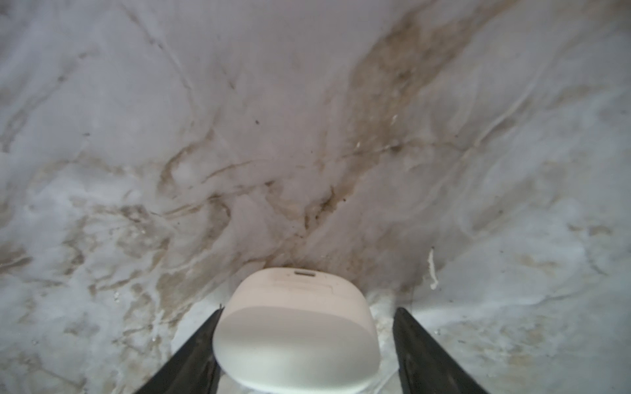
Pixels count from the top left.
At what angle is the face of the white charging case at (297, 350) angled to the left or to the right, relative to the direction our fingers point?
3° to the left
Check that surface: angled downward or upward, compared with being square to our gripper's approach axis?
upward
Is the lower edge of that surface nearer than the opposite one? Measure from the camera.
no
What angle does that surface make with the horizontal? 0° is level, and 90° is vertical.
6°
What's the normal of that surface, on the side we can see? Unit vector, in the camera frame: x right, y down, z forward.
[-0.02, 0.24, -0.97]
